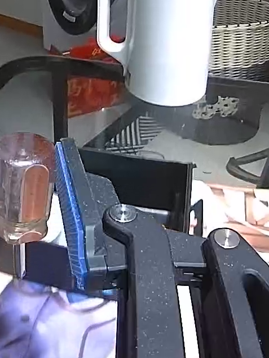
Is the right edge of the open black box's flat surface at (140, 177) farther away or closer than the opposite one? Closer
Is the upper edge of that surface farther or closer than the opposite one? Closer
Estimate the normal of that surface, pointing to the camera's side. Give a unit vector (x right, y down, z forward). [-0.14, 0.67, -0.73]
